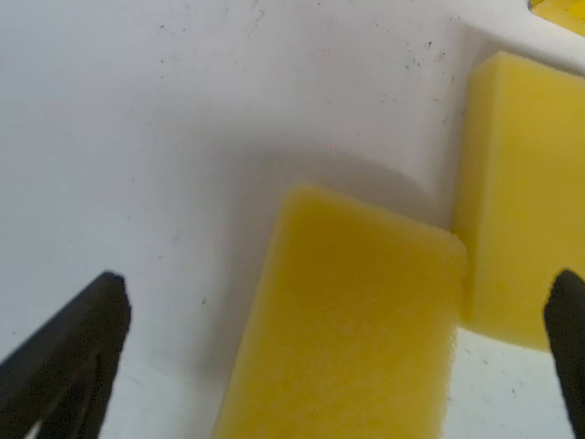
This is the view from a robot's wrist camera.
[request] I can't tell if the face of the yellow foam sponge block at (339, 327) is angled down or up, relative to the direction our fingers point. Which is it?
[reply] up
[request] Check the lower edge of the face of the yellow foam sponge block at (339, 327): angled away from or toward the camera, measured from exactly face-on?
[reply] away
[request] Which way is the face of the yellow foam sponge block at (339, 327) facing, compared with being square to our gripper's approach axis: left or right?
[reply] right
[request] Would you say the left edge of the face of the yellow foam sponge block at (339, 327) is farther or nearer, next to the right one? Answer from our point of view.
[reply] nearer
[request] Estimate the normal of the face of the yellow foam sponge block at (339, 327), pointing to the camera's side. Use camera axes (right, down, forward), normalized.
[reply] [0.09, 0.12, -0.99]
